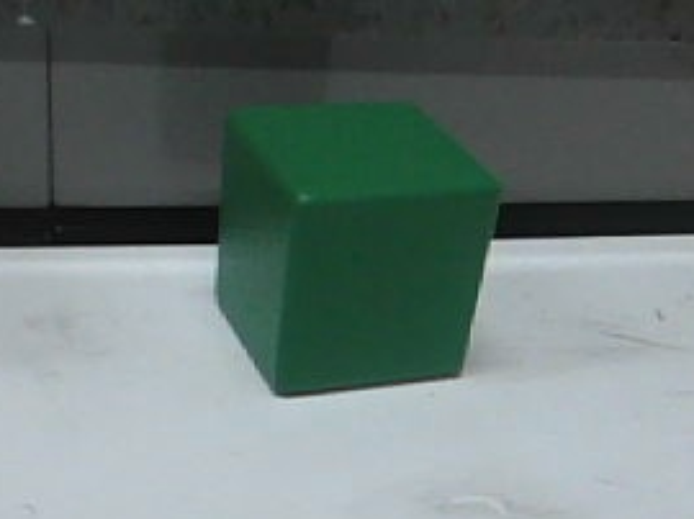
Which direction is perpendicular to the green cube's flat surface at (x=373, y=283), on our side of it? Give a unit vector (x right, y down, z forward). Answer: (0.34, 0.46, -0.82)
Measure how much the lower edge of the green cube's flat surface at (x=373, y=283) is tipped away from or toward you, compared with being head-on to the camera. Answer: 30° away from me
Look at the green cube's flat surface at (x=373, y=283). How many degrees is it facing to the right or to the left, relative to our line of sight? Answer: 24° to the right
